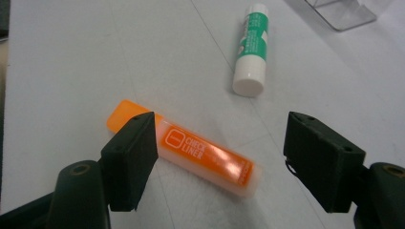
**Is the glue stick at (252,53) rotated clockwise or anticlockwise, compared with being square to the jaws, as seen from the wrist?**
clockwise

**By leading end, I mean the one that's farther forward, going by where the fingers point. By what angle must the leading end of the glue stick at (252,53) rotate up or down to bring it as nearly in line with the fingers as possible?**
turn it 47 degrees down

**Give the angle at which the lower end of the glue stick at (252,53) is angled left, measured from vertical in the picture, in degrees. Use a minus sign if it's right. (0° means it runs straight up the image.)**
7

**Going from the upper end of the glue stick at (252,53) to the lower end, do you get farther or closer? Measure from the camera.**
closer

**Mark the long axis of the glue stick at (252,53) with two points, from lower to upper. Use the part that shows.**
(247,96) and (259,4)

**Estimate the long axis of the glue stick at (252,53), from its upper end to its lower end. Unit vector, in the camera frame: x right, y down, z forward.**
[-0.20, 0.89, -0.42]

